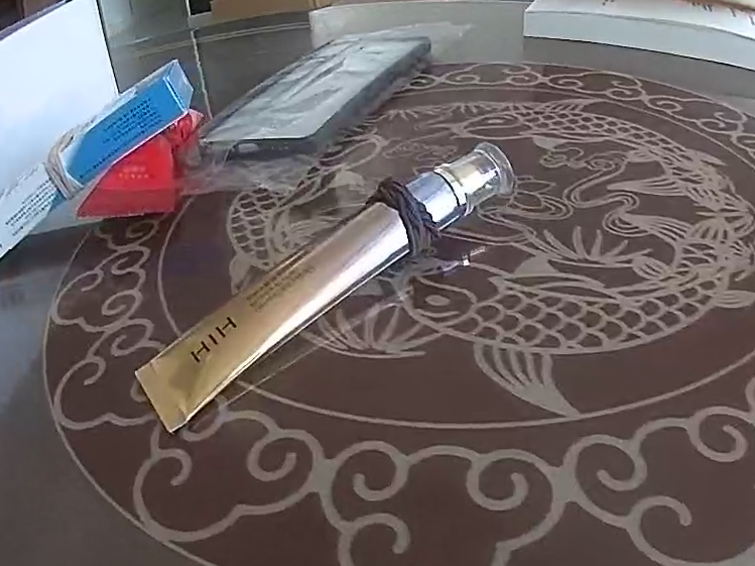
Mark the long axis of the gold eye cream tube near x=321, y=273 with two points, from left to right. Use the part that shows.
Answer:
x=151, y=408 and x=506, y=157
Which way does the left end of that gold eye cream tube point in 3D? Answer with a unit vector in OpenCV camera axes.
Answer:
(-0.79, 0.55, -0.28)
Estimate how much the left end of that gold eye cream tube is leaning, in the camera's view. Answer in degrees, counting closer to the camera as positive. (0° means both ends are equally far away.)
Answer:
14
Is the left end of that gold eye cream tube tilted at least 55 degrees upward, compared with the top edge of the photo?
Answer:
no
